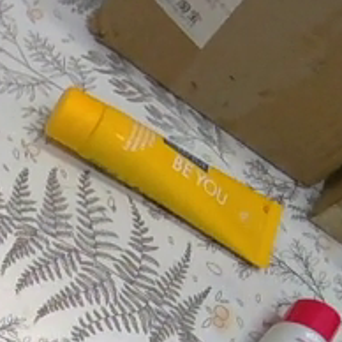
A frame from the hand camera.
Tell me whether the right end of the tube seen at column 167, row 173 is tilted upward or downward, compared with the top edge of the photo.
Down.

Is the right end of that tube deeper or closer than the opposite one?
Deeper.

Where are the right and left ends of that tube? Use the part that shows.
column 283, row 246 and column 56, row 105

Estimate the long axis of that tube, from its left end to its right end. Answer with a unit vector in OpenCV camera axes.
[0.78, 0.52, 0.36]

